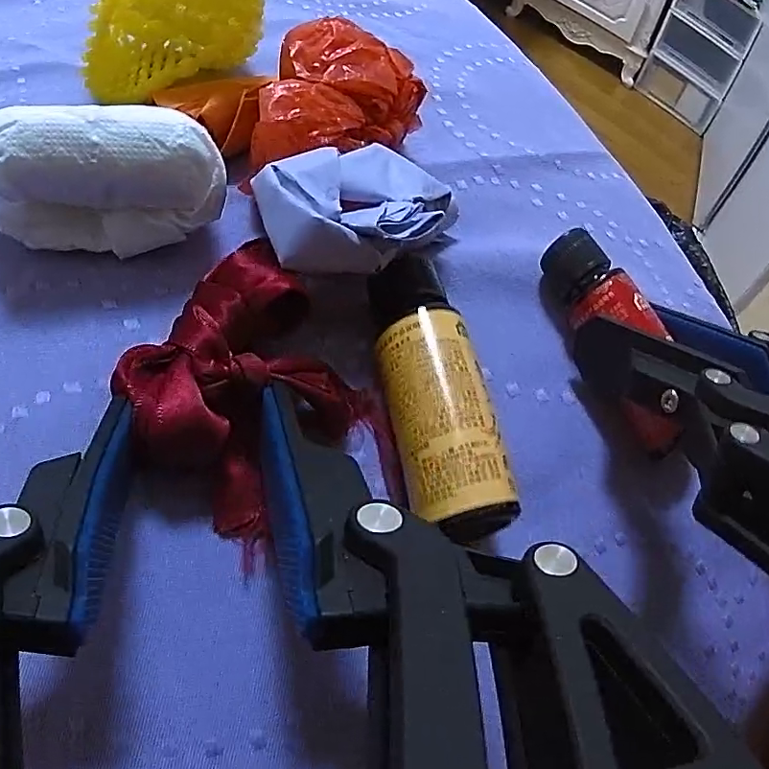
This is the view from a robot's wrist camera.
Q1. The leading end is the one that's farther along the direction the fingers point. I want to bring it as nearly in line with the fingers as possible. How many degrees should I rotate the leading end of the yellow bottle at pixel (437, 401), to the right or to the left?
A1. turn it right by 1 degree

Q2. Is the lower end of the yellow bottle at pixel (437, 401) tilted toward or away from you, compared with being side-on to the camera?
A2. toward

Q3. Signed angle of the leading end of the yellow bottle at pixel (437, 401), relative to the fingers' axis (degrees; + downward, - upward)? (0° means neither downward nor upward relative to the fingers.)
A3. -32

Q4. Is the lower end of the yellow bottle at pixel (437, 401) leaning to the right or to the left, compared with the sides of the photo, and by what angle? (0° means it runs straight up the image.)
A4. right by 15 degrees

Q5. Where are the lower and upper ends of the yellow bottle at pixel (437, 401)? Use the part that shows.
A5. (470, 545) and (394, 259)

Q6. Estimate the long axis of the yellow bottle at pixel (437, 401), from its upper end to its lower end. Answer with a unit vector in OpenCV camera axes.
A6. (0.21, 0.86, -0.47)

